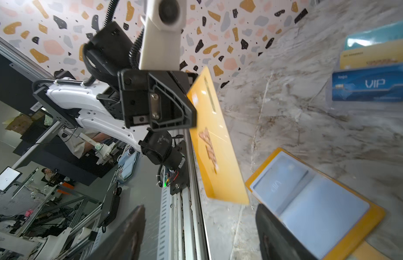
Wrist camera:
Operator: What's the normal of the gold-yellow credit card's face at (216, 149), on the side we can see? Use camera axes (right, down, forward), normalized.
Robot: (-0.86, 0.13, -0.49)
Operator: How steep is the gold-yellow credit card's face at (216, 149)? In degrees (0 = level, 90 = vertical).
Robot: 46°
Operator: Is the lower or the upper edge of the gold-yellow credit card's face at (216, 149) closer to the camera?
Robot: upper
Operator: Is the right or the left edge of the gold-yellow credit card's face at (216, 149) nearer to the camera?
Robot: right
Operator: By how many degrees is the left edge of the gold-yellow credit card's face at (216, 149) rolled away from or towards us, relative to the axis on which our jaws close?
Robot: 61° away
